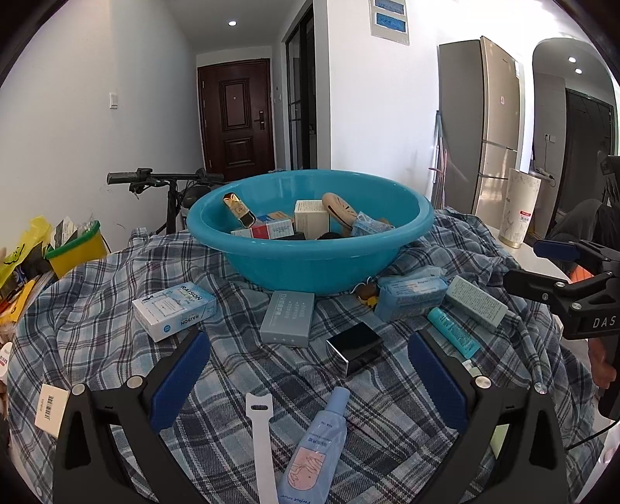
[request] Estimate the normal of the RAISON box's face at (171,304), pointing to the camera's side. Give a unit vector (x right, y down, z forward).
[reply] [0.17, -0.94, -0.30]
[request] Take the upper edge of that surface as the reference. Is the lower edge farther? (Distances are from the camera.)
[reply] no
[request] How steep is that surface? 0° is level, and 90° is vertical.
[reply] 17°
